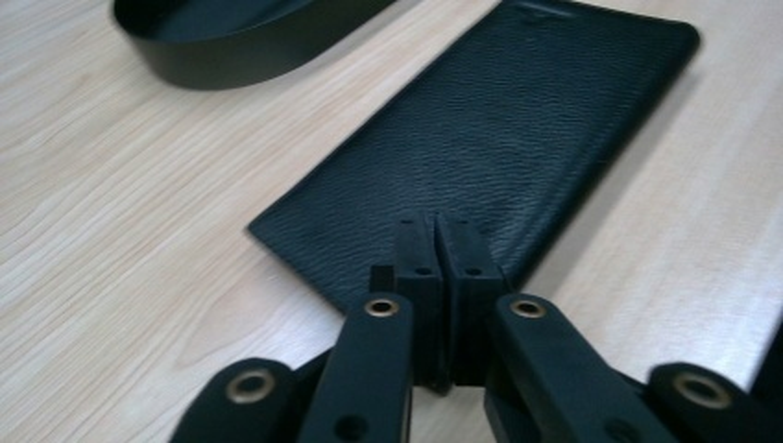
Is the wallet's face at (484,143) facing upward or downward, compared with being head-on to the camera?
Up
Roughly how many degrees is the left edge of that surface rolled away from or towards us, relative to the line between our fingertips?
Away by 10°
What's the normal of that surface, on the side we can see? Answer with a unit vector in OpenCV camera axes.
[-0.17, -0.55, -0.81]
